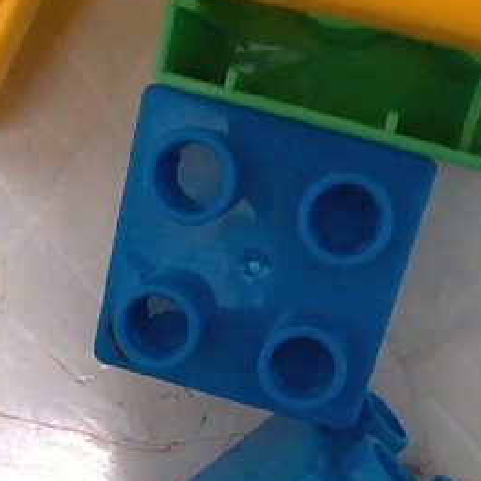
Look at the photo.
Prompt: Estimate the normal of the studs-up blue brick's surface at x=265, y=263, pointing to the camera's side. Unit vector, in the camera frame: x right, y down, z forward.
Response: (-0.15, 0.15, -0.98)

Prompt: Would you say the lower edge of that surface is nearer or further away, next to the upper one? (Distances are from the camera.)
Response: further away

